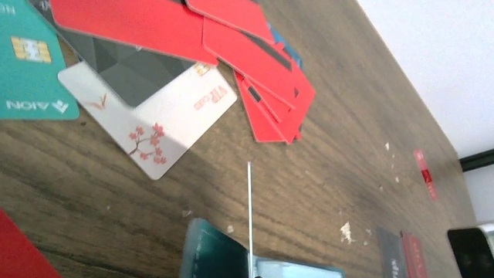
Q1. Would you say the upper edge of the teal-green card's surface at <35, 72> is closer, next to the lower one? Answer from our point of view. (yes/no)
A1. No

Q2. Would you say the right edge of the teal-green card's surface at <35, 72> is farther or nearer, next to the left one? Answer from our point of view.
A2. Farther

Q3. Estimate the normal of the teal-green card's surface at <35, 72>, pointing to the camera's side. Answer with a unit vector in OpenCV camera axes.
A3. (0.69, -0.38, -0.62)

